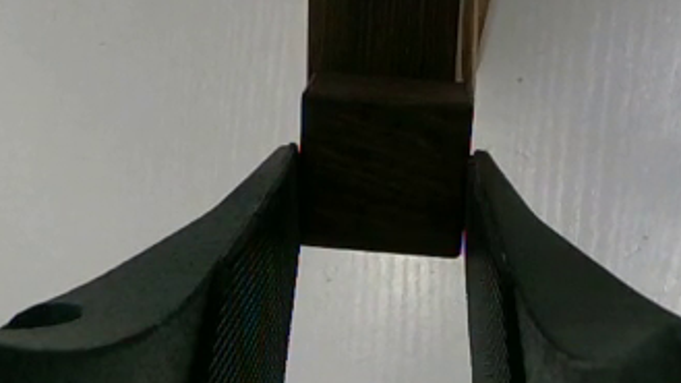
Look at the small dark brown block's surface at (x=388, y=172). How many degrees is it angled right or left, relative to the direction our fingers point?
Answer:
8 degrees left
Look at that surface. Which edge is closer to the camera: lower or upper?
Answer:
upper
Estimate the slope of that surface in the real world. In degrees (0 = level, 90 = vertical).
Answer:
3 degrees
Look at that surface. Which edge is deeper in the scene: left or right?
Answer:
left
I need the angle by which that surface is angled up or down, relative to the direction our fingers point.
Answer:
41 degrees up
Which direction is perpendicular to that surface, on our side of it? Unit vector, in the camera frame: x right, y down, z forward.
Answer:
x=-0.20, y=0.32, z=-0.93
